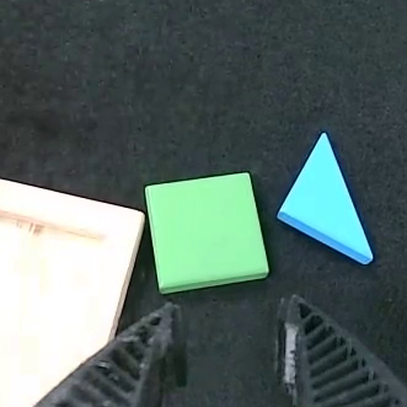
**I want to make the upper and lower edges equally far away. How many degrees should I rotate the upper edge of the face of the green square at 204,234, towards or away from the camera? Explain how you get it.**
Normal (right, down, forward): [0.01, -0.37, -0.93]
Result: Turn it 19° towards the camera.

